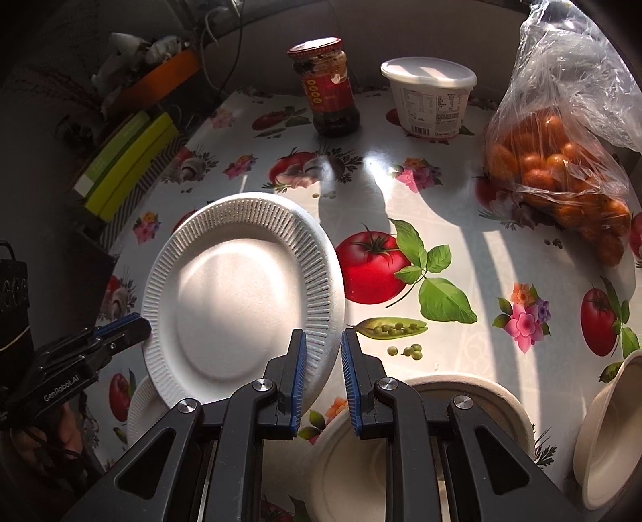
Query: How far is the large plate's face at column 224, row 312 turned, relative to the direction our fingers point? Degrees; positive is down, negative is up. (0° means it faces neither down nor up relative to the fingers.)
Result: -35
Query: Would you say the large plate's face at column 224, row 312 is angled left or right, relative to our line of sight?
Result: Left
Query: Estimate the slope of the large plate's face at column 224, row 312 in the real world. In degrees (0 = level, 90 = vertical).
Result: 7 degrees
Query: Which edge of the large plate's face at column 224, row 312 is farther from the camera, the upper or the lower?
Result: The upper edge
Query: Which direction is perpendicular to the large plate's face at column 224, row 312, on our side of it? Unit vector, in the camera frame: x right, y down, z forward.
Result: (-0.28, -0.37, -0.88)
